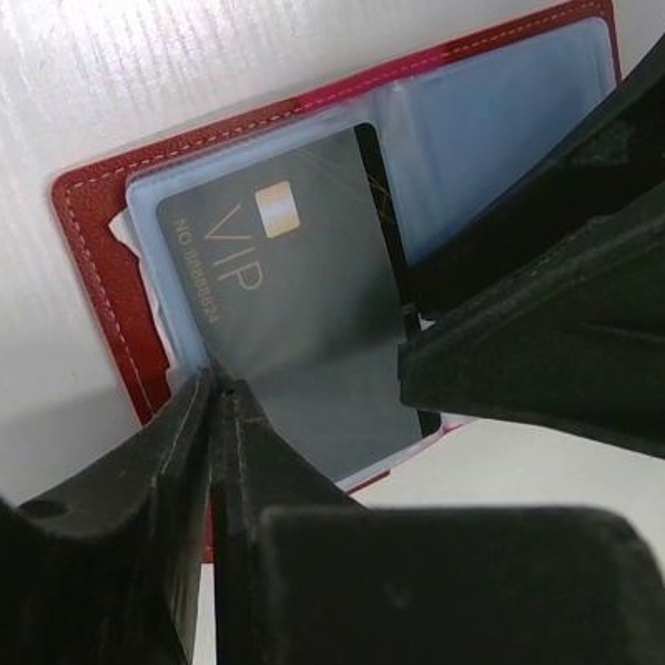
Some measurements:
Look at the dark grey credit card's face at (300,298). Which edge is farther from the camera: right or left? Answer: The right edge
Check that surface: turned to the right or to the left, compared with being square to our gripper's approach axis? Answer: To the right
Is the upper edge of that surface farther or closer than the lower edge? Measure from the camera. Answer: Closer
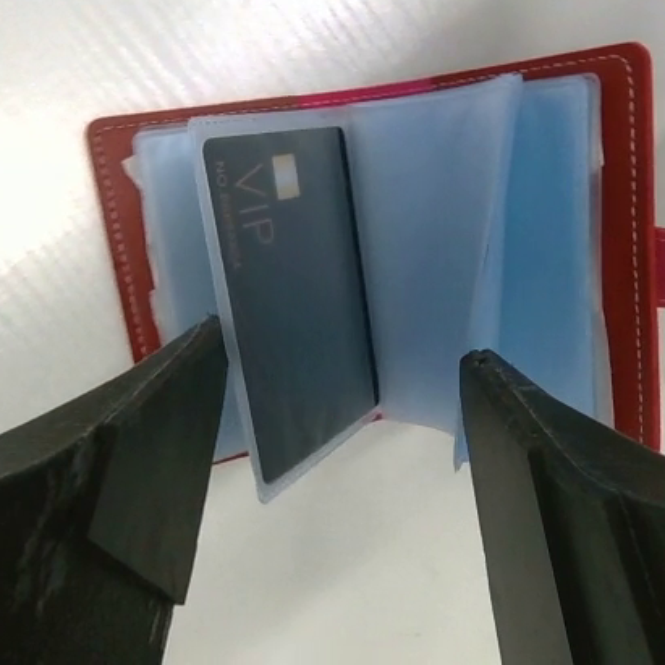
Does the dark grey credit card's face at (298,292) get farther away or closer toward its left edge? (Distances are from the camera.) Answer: Closer
